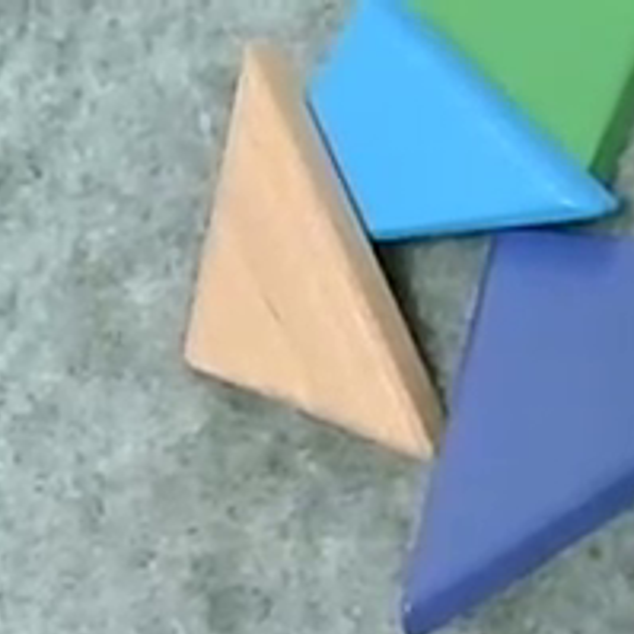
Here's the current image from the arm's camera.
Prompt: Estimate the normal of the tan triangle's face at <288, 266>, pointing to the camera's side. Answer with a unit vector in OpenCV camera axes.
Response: (-0.36, -0.41, -0.84)

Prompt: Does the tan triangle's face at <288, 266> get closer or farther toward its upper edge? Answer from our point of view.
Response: Farther

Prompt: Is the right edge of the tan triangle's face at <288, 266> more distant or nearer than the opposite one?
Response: Nearer

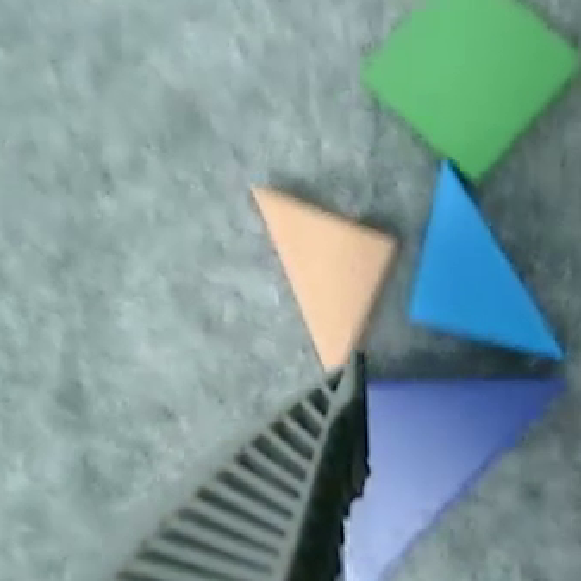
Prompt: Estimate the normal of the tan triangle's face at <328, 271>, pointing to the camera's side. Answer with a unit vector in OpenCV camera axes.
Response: (-0.38, 0.06, -0.92)

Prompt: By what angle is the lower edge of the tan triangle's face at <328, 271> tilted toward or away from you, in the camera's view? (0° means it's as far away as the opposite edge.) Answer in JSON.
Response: {"direction": "away", "degrees": 2}

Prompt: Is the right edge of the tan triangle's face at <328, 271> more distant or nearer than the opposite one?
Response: Nearer

